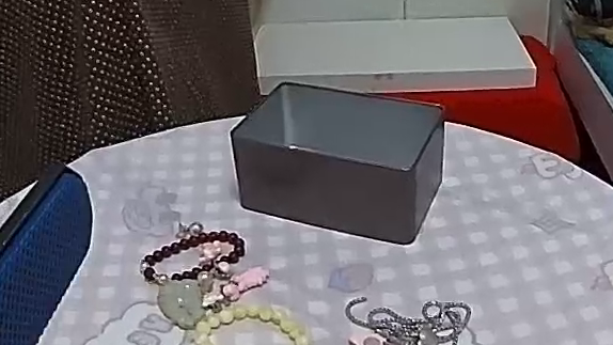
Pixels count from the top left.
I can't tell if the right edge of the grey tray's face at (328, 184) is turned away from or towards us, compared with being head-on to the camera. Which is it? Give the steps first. Normal (right, down, forward): (-0.41, 0.53, -0.74)
Result: Towards
